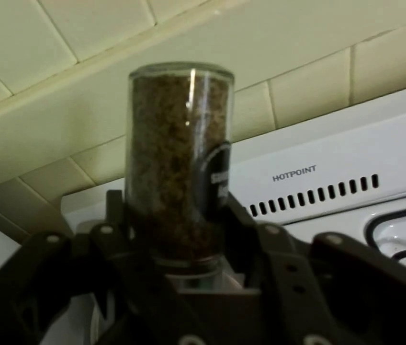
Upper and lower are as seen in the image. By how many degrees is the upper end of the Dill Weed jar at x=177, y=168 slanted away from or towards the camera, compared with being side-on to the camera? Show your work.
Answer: Ends: upper x=181, y=61; lower x=173, y=273
Axis, lower to upper (right, down, forward): [0.04, -1.00, -0.09]
Result: 5 deg towards
